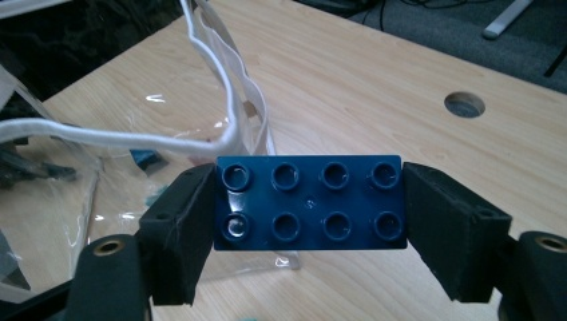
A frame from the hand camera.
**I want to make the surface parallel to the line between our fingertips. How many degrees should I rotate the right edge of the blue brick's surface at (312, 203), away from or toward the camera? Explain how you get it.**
Normal (right, down, forward): [-0.04, -0.17, -0.98]
Line between the fingertips: [1.00, 0.01, 0.01]
Result: turn it away from the camera by 3 deg

